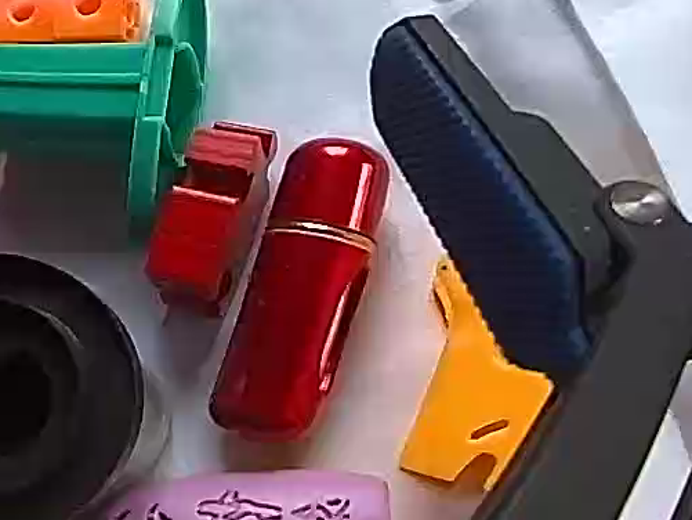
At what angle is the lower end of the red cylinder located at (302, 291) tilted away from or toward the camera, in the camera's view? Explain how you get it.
Ends: lower (255, 440); upper (339, 137)
Axis, upper to lower (right, down, forward): (-0.19, 0.97, -0.14)
Result: toward by 6°
